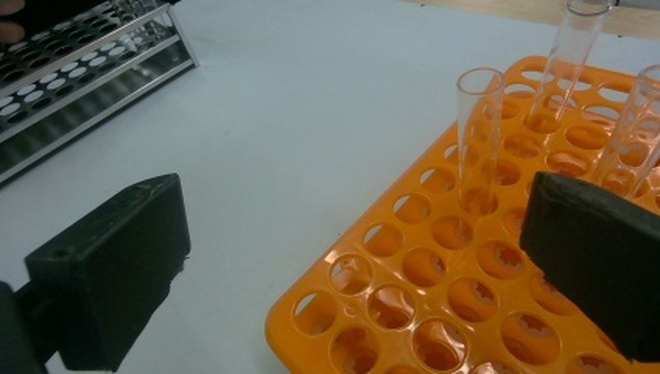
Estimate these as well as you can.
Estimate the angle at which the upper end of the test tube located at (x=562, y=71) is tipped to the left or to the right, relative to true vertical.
To the left by 1°.
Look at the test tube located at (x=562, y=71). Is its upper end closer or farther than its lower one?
Closer.
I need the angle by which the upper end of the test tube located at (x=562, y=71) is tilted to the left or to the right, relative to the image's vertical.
To the right by 21°.
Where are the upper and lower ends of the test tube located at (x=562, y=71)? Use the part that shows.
(x=589, y=0) and (x=539, y=132)
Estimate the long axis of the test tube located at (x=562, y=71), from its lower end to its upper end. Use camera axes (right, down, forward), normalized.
x=-0.31, y=-0.43, z=-0.85
